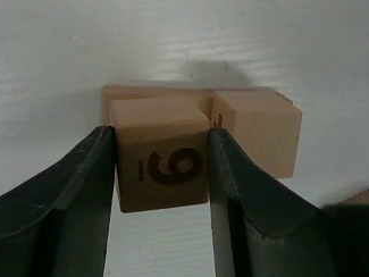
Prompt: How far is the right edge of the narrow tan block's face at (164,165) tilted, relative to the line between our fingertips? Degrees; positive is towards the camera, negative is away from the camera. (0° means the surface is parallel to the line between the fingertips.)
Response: -8

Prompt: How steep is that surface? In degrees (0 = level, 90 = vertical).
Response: 5°.

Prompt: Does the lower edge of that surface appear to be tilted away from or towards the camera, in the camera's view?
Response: Away.

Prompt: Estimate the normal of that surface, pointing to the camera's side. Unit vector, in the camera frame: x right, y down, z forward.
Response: (0.16, 0.34, -0.93)

